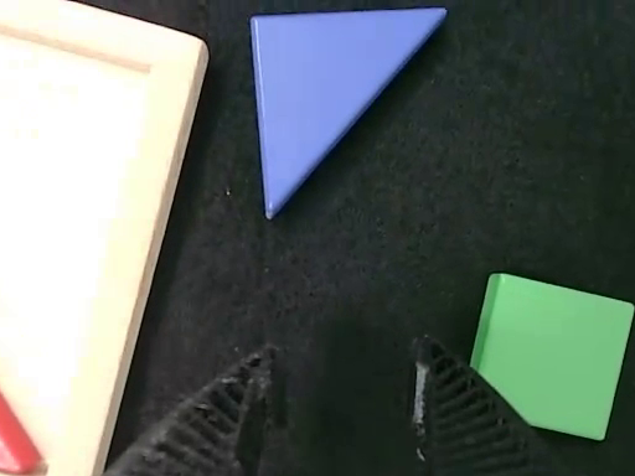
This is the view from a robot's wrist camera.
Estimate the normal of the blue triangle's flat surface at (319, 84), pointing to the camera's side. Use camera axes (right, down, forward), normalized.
(0.04, -0.07, -1.00)

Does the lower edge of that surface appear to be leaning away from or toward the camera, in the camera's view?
toward

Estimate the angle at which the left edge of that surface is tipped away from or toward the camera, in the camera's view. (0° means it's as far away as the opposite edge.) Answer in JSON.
{"direction": "toward", "degrees": 2}

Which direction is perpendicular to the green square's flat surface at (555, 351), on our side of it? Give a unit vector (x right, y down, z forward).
(0.04, -0.08, -1.00)

